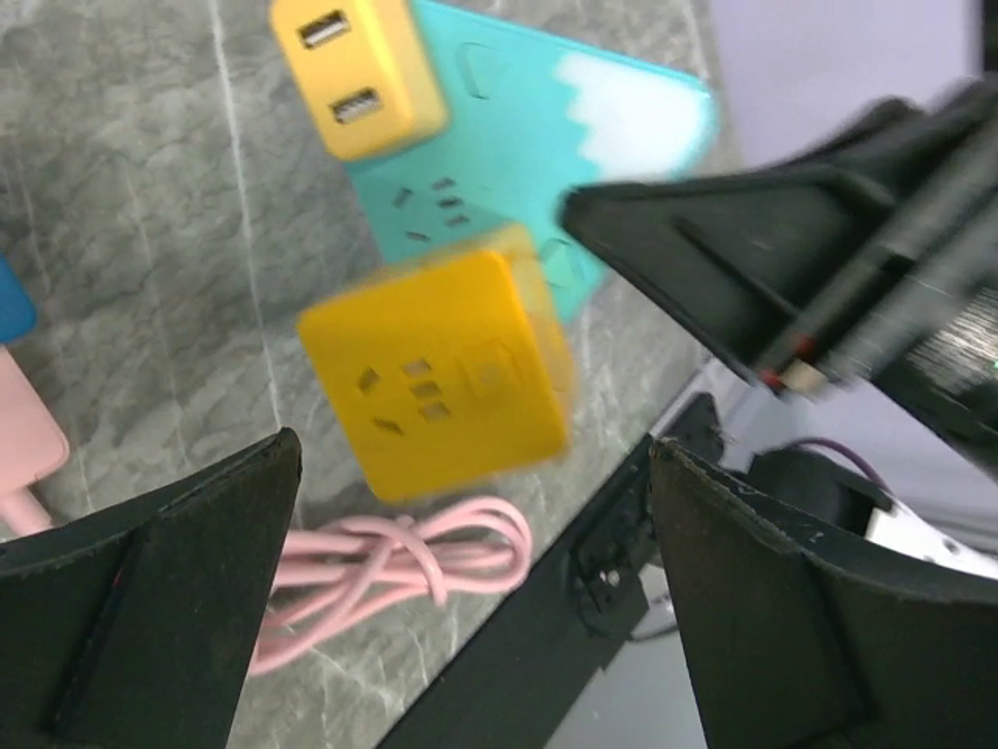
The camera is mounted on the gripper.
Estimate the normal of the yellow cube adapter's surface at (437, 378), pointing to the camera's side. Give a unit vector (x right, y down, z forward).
x=-0.10, y=0.36, z=-0.93
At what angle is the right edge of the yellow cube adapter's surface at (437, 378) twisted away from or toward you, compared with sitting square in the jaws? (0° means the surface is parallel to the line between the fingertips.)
6° toward me
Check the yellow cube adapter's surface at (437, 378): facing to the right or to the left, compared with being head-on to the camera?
To the left
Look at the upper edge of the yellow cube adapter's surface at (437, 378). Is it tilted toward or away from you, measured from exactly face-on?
Toward me
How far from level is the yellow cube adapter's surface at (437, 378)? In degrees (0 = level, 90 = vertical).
51°
